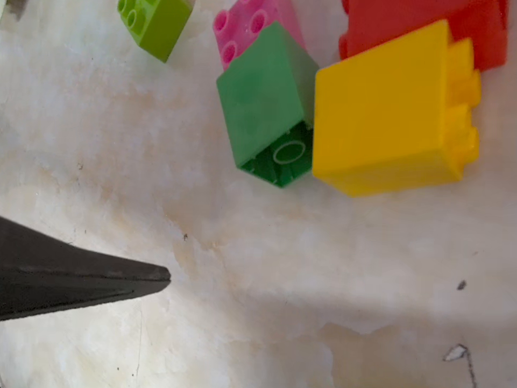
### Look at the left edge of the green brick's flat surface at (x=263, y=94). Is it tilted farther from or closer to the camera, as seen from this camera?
farther from the camera

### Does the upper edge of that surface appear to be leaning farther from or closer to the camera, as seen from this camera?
farther from the camera

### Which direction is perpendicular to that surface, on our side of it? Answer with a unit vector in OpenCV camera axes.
[-0.60, -0.25, -0.76]

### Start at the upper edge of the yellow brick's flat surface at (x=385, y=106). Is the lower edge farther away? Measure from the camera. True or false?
false

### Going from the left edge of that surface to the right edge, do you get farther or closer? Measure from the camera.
closer

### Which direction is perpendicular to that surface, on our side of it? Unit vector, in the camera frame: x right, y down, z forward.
[-0.62, -0.21, -0.76]

